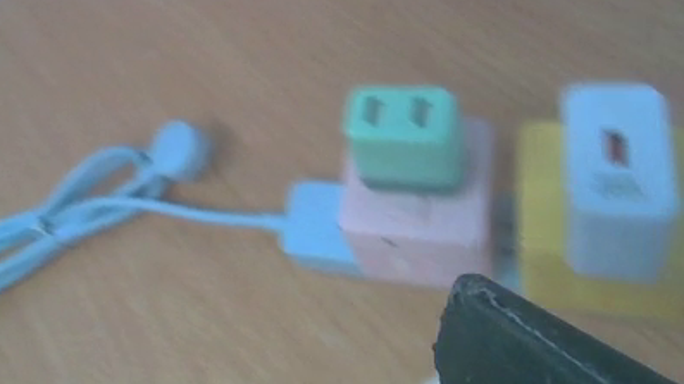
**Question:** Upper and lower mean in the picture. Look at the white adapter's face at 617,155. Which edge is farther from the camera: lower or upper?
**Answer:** upper

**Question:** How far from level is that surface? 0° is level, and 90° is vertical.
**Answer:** 1°

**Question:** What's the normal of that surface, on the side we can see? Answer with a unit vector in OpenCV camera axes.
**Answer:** x=-0.19, y=-0.47, z=-0.86

